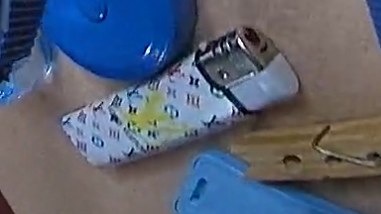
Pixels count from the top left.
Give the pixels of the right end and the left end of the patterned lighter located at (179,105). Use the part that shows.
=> (283,52) and (72,150)
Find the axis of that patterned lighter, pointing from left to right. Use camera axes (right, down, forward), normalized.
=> x=0.65, y=-0.34, z=-0.68
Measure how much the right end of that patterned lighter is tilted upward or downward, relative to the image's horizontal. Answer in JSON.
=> {"direction": "up", "degrees": 25}
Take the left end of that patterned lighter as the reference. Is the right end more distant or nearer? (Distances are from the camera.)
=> Nearer.
